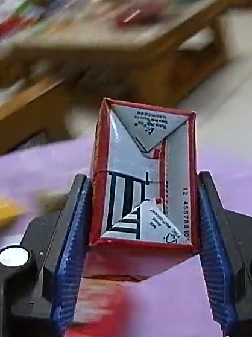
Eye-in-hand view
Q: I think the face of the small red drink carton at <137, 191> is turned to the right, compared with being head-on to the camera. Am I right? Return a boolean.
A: true
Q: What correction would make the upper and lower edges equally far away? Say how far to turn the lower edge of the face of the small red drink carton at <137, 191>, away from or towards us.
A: turn it 26° away from us
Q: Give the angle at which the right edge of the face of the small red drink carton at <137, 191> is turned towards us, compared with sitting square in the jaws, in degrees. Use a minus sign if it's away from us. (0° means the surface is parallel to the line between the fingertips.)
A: -11
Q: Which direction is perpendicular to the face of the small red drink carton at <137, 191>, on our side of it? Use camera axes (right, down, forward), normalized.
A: [0.17, -0.48, -0.86]
